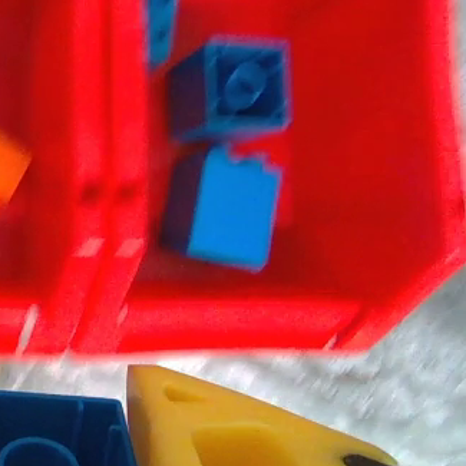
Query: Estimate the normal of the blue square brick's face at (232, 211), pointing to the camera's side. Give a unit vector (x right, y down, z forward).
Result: [0.49, -0.02, -0.87]
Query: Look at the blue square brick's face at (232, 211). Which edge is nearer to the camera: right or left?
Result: the left edge
